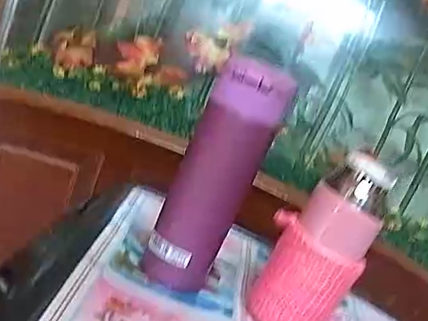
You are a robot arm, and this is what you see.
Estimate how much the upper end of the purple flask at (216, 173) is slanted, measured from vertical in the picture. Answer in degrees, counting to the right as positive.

24

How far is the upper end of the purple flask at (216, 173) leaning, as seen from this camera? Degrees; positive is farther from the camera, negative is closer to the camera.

-11

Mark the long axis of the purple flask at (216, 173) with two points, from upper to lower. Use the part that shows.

(264, 62) and (167, 286)

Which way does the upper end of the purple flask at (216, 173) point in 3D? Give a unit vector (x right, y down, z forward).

(0.39, -0.91, -0.16)

